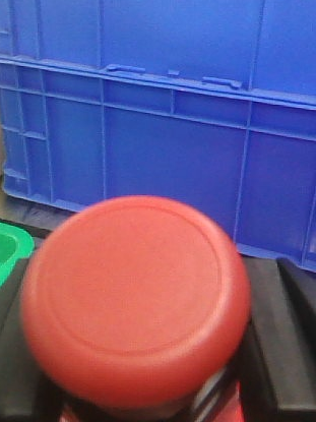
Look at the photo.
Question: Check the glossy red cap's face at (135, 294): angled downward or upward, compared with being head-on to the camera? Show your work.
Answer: Normal (right, down, forward): [0.01, -0.66, -0.75]
Result: Up.

